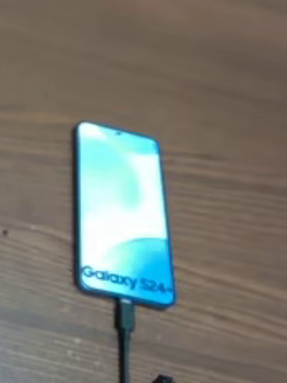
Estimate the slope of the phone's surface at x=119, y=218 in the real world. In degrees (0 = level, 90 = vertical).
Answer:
1°
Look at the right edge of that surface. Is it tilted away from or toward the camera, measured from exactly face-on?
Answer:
away from the camera
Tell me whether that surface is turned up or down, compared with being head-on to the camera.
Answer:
up
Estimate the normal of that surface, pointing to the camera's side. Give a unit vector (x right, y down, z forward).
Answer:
[0.50, -0.52, -0.69]
